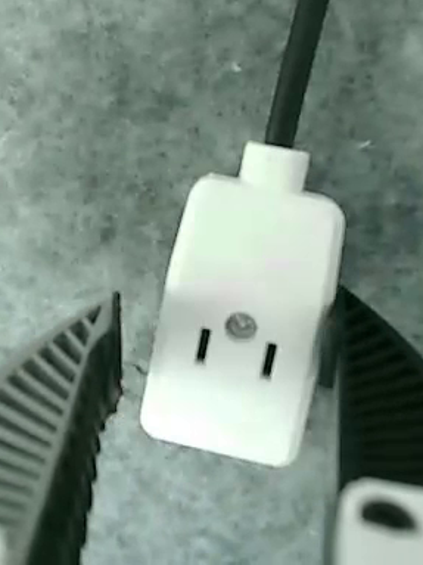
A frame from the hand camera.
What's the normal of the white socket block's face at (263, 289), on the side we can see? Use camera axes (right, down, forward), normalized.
(-0.11, 0.13, -0.99)
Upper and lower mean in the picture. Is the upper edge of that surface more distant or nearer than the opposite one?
Nearer
